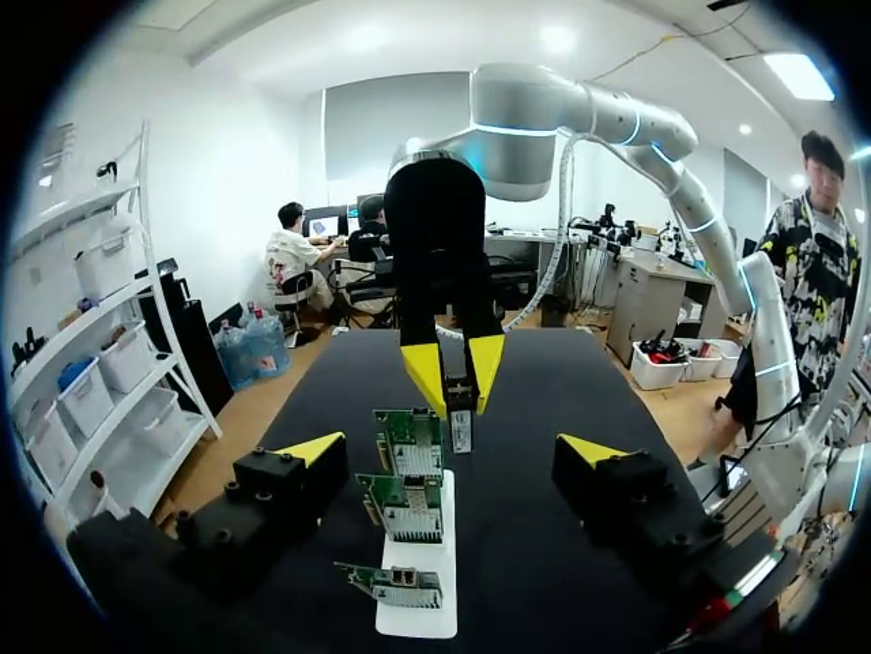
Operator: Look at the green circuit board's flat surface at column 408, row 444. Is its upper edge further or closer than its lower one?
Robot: Closer.
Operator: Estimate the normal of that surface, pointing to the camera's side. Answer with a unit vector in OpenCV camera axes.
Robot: x=-0.04, y=0.42, z=-0.91
